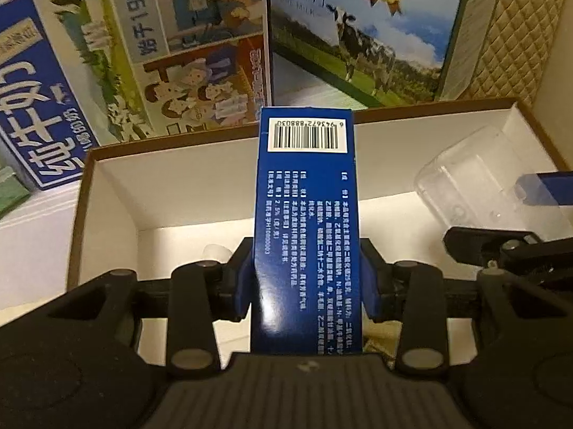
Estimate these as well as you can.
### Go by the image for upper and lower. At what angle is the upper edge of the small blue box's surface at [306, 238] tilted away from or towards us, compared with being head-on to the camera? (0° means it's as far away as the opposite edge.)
away by 14 degrees

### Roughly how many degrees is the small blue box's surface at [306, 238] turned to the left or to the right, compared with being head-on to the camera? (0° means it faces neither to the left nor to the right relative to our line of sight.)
right by 2 degrees

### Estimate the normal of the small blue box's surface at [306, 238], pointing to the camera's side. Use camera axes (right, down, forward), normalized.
(-0.01, -0.30, -0.95)

